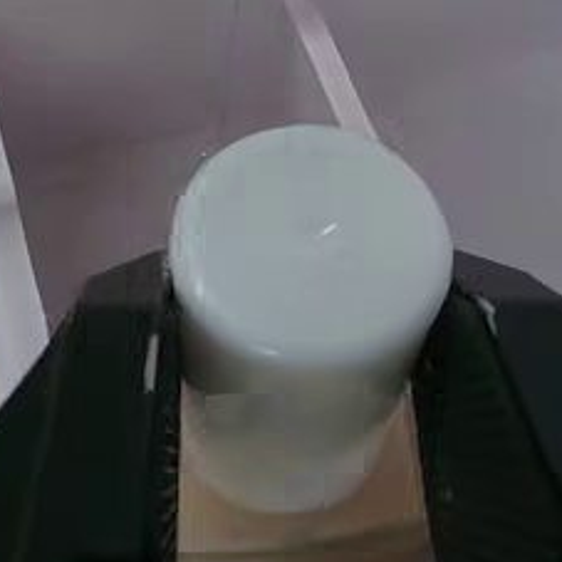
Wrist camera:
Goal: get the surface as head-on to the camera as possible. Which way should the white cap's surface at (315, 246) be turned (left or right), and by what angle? Turn it left by 3°
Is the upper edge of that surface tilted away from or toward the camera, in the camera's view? Away
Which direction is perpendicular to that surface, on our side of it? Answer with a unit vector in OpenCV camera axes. (0.01, -0.44, -0.90)
